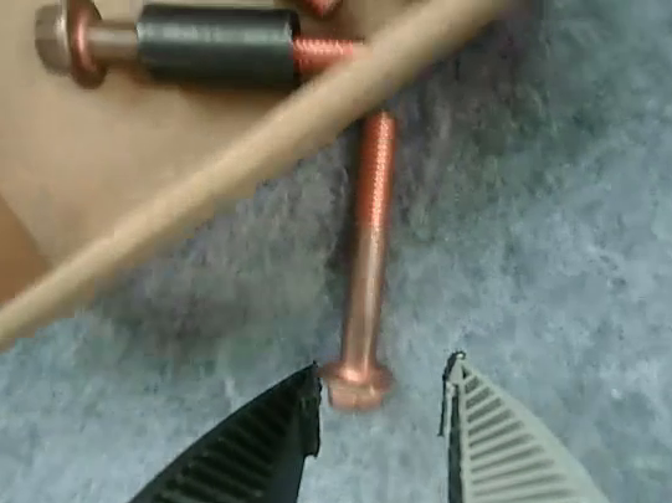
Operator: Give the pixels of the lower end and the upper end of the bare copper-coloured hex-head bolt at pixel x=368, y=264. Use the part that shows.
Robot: x=354, y=410 and x=383, y=112
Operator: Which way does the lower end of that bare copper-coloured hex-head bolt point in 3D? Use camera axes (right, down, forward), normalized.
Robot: [-0.09, 0.99, 0.12]
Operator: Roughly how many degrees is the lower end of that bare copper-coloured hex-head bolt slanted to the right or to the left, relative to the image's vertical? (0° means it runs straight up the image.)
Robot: 6° left
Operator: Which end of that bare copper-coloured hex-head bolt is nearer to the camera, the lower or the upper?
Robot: upper
